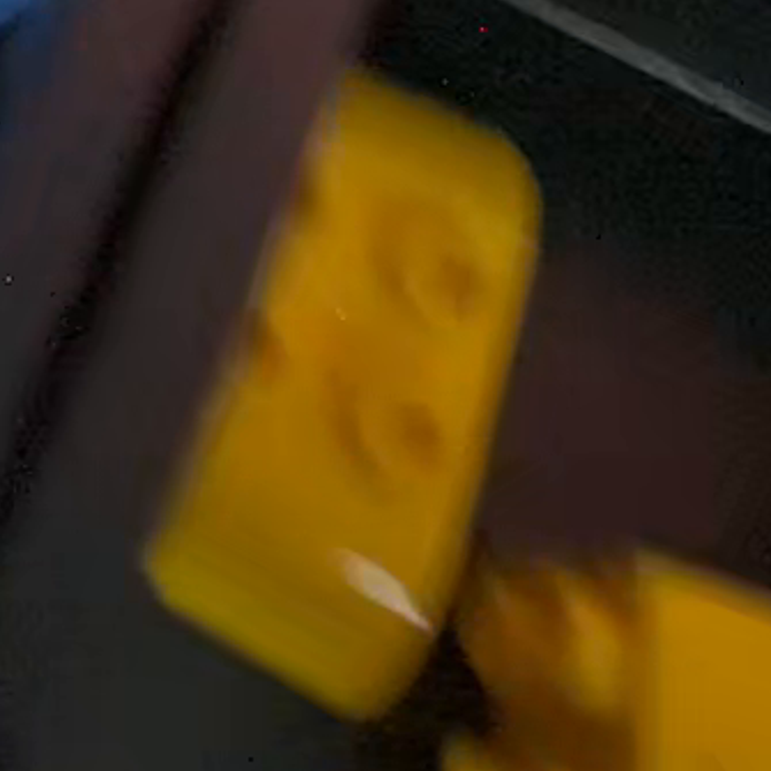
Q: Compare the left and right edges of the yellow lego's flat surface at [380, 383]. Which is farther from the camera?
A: Right
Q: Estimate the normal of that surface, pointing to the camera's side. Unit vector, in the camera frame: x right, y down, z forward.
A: x=0.38, y=-0.10, z=-0.92
